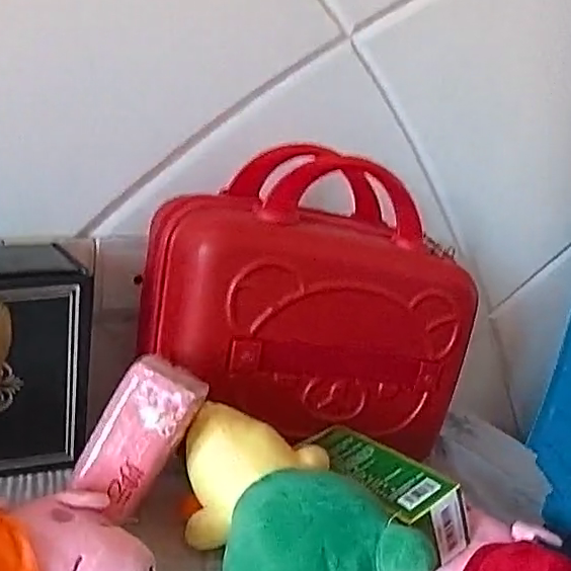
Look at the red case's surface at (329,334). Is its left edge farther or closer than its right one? Closer
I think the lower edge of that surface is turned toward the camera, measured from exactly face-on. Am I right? No
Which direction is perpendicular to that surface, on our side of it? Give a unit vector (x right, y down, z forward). [0.40, 0.26, -0.88]
